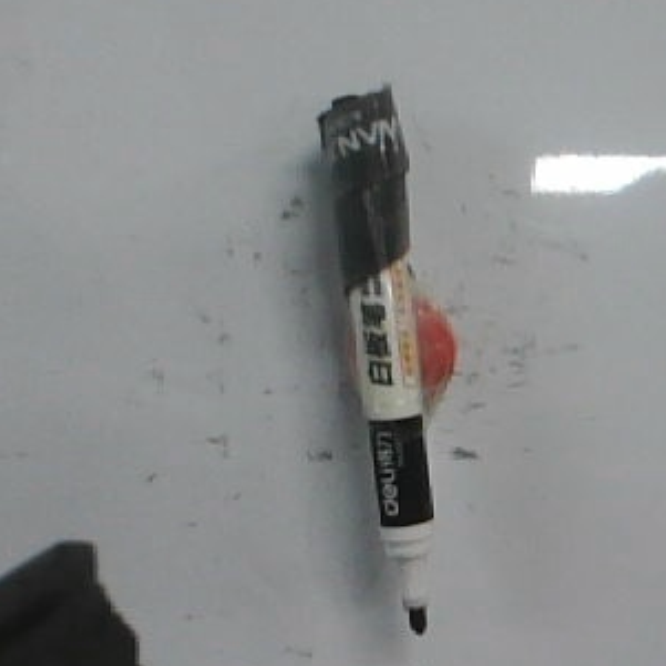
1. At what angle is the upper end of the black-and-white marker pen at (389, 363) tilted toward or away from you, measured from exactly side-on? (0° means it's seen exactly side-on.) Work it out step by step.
Ends: upper (358, 89); lower (418, 634)
Axis, lower to upper (right, down, forward): x=-0.11, y=-0.99, z=-0.08
Result: toward me by 7°
